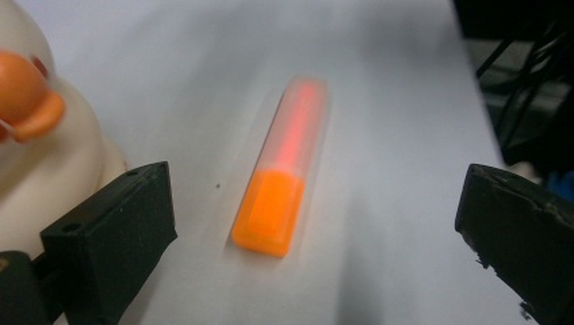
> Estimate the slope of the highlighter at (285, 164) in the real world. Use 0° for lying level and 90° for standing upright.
1 deg
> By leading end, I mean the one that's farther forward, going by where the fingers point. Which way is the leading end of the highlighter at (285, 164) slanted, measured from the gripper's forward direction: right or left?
Right
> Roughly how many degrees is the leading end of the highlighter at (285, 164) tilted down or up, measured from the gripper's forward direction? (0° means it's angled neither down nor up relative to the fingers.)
34 deg up
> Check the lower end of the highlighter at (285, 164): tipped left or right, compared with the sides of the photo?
Left
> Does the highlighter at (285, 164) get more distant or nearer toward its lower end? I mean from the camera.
Nearer
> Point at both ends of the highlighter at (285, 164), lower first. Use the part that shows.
(257, 252) and (312, 78)
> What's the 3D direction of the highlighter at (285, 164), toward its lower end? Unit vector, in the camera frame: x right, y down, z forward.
[-0.24, 0.76, -0.60]
